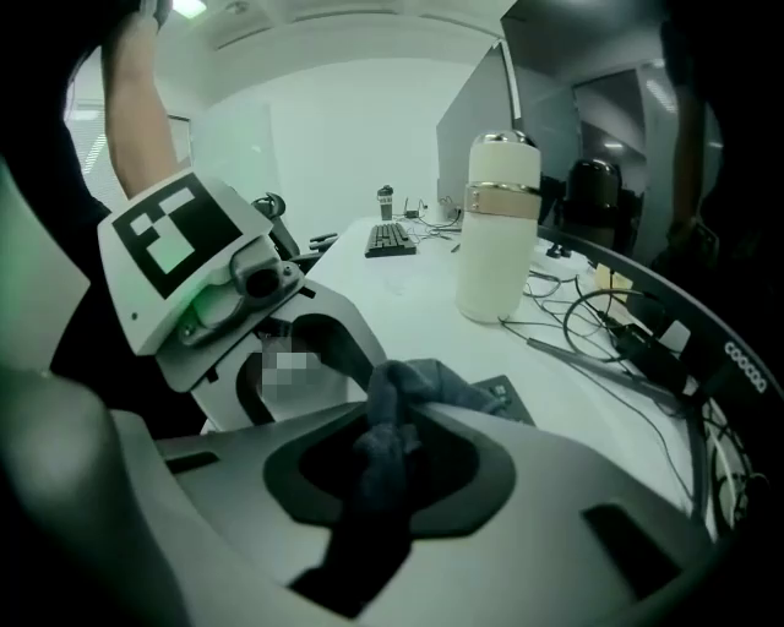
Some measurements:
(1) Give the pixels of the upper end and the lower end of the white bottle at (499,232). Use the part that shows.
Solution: (501,131) and (484,322)
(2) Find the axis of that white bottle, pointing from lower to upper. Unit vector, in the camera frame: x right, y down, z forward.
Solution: (-0.10, -0.83, -0.54)
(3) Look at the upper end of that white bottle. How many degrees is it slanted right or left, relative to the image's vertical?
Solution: 5 degrees right
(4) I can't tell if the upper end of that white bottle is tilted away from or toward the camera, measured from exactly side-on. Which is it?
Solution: Toward
